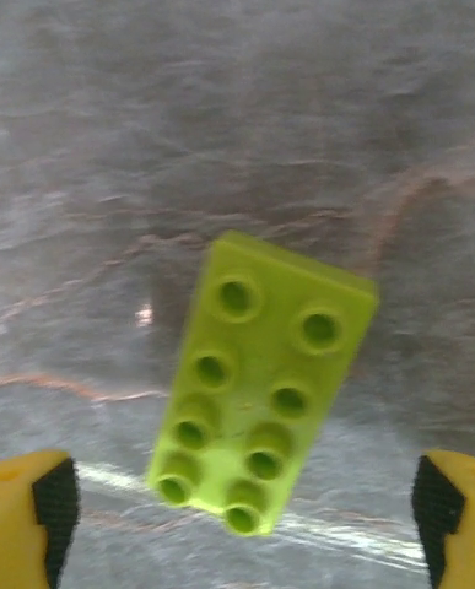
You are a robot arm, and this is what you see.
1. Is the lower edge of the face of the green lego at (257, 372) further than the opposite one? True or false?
true
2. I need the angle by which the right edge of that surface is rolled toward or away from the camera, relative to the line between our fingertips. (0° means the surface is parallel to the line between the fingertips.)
13° toward the camera
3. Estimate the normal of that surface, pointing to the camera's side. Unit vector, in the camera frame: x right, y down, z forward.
(-0.23, 0.33, -0.91)
